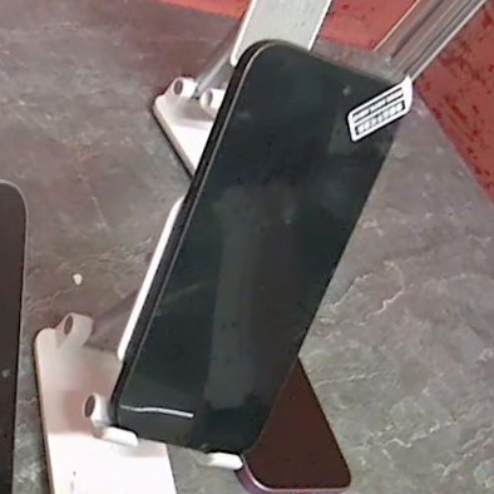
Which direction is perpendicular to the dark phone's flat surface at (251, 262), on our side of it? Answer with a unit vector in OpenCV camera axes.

(0.51, 0.27, -0.82)

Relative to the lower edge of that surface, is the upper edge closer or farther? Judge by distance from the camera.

closer

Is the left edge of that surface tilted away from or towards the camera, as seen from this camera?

towards

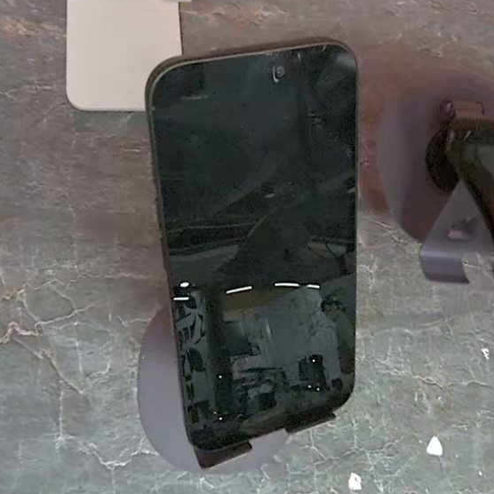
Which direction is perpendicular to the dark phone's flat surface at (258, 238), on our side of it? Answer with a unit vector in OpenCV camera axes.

(0.30, 0.47, -0.83)

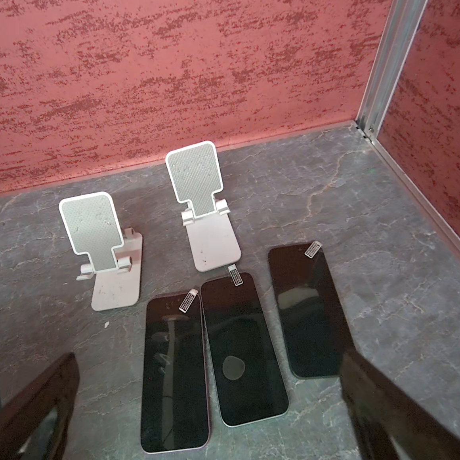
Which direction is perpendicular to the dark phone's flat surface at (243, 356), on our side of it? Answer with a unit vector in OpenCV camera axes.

(-0.07, -0.57, -0.82)

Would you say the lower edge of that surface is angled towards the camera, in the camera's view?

yes

